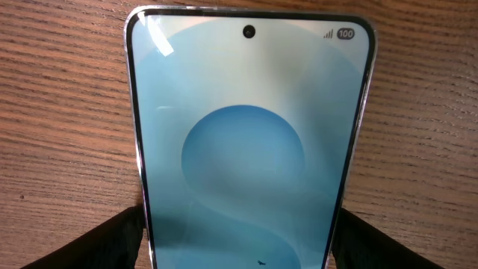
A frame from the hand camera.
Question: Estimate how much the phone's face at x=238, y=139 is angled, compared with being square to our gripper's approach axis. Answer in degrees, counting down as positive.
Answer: -6

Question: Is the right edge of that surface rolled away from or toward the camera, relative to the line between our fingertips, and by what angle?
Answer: 0°.

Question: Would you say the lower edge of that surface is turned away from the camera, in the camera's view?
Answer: Yes.

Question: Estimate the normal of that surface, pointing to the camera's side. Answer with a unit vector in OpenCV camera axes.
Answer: (-0.01, 0.34, -0.94)

